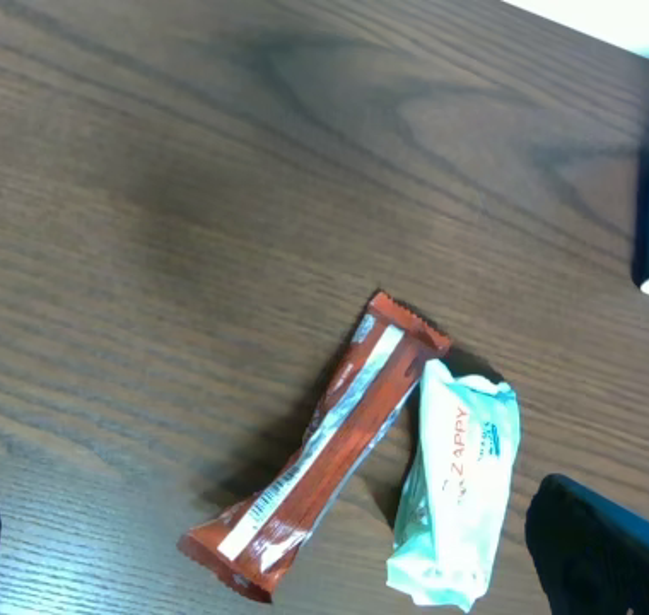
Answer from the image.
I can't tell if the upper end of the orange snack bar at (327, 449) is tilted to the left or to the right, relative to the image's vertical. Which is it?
right
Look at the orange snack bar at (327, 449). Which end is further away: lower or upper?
upper
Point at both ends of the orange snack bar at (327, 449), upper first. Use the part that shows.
(419, 315) and (228, 592)
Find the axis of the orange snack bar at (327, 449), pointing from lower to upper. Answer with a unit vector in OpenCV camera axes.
x=0.55, y=-0.70, z=0.45
